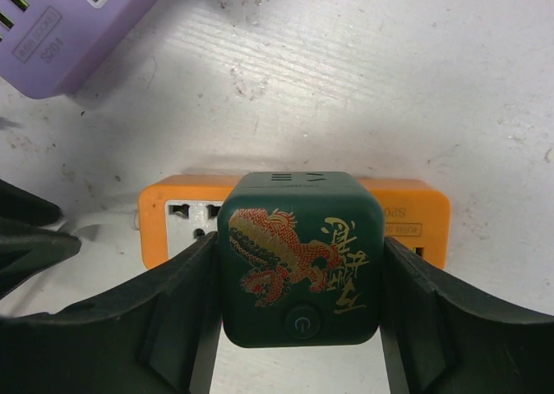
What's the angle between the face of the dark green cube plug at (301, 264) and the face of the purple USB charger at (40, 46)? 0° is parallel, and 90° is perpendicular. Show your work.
Normal (right, down, forward): x=-0.05, y=0.17, z=-0.98
Other normal: x=0.00, y=0.37, z=-0.93
Result: 12°
